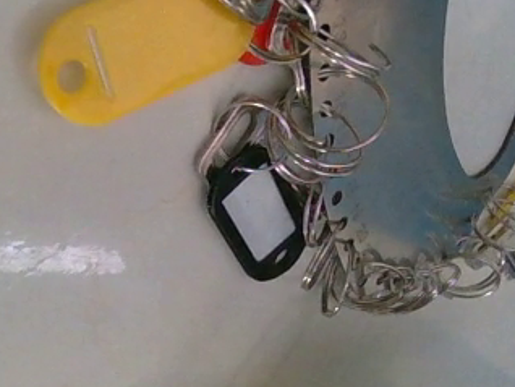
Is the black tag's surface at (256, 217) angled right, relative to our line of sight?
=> Yep.
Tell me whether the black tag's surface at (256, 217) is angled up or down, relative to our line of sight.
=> Down.
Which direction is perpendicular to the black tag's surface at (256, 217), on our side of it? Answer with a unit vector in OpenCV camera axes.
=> x=0.61, y=0.46, z=-0.64
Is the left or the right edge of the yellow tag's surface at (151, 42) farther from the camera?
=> The right edge.
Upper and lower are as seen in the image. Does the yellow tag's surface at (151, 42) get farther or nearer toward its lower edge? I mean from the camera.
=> Farther.
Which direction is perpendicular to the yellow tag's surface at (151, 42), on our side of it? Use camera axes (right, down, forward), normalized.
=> x=0.64, y=0.42, z=-0.65
